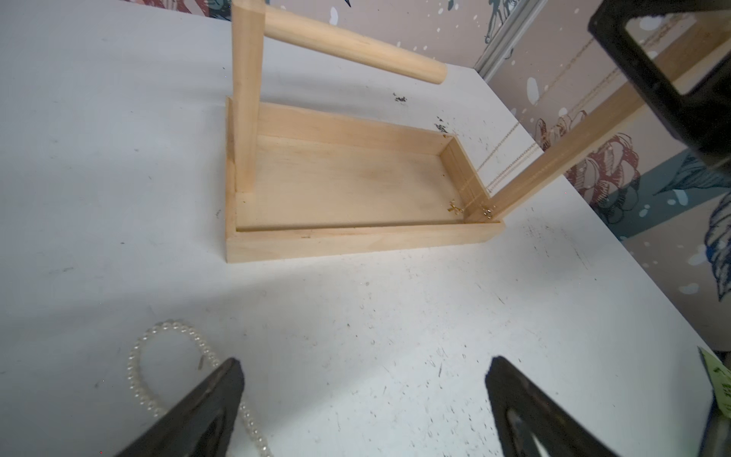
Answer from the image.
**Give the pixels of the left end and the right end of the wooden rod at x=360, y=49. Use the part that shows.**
x=264, y=19 and x=446, y=76

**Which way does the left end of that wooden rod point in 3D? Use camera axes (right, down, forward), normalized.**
[-0.89, 0.02, -0.45]

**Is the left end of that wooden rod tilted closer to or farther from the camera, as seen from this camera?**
closer to the camera

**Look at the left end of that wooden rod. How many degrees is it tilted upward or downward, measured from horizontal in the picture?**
17° upward

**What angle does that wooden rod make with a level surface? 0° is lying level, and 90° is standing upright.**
1°

